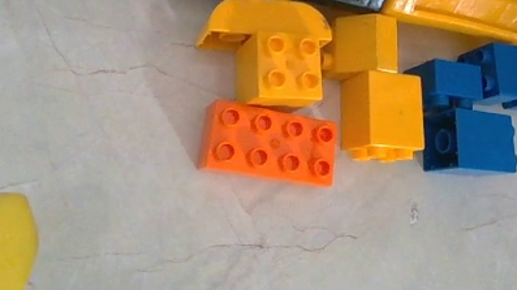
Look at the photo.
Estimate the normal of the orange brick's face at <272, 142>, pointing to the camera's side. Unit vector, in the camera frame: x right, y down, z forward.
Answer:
(0.31, -0.04, -0.95)
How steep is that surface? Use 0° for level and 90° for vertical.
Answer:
3°
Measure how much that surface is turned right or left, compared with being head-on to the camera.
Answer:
right by 19°
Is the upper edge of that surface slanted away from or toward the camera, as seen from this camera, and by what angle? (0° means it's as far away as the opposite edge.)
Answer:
away by 3°
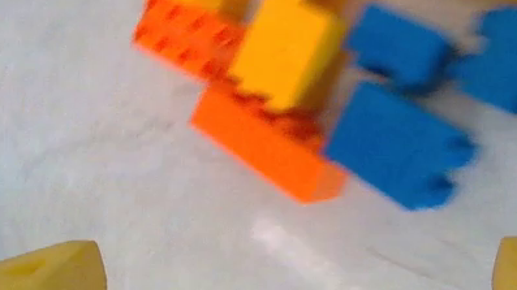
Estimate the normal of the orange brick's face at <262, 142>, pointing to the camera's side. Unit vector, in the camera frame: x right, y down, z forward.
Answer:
(-0.55, 0.00, -0.84)
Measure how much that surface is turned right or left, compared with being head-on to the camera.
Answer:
left by 33°
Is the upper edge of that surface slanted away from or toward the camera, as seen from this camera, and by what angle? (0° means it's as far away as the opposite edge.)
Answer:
0°
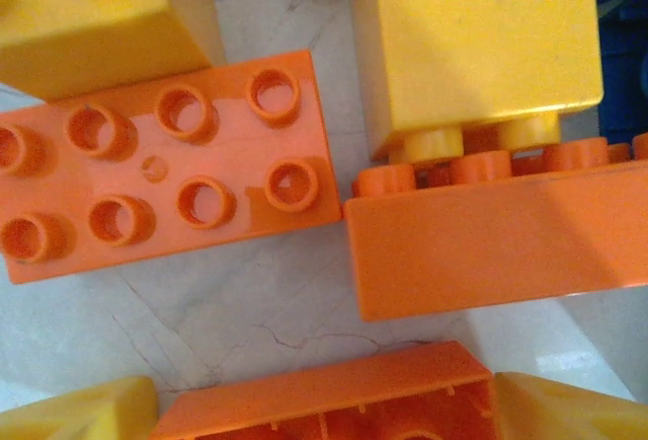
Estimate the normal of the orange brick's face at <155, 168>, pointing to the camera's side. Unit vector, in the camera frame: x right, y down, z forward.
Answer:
(0.02, 0.00, -1.00)
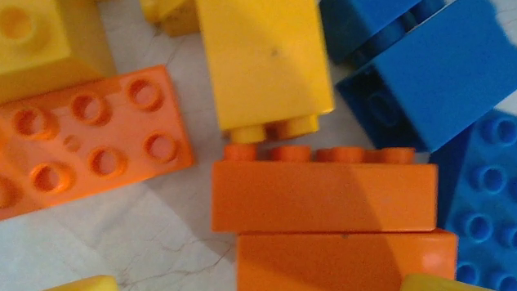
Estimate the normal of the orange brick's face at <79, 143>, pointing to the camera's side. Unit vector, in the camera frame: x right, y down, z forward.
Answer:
(0.13, -0.06, -0.99)
